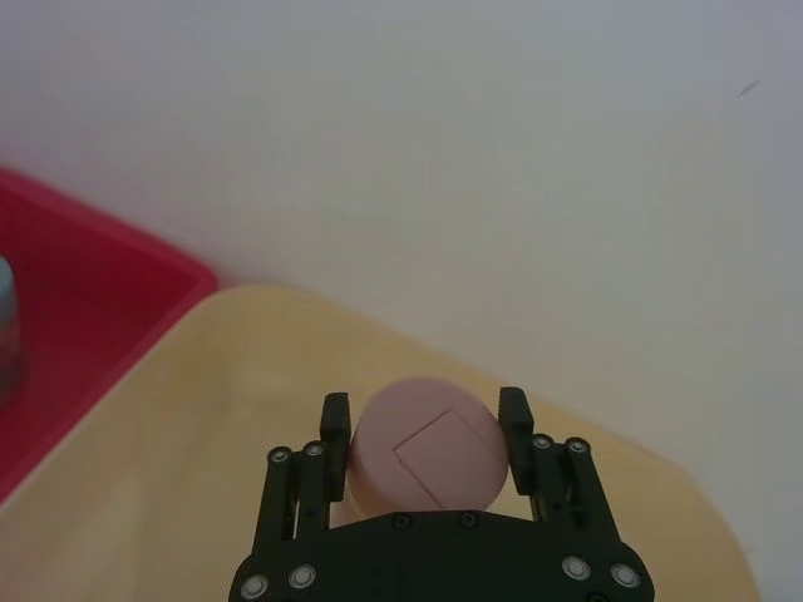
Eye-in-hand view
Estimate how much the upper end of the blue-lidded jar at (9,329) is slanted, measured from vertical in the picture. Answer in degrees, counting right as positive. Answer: -2
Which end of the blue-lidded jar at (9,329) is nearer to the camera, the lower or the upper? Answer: upper
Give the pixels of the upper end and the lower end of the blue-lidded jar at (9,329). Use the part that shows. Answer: (7,257) and (11,400)
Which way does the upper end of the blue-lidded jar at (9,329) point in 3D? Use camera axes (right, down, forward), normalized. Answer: x=0.40, y=-0.74, z=-0.53
